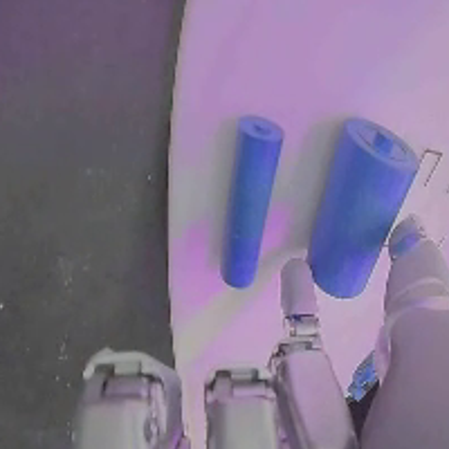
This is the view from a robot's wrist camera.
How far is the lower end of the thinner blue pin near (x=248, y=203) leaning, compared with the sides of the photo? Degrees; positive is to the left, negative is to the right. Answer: 8
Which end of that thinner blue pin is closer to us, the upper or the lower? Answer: the upper end
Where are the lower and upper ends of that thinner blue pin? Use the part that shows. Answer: (x=238, y=288) and (x=262, y=118)
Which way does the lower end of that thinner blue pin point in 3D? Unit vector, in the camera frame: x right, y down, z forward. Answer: (-0.08, 0.82, 0.56)
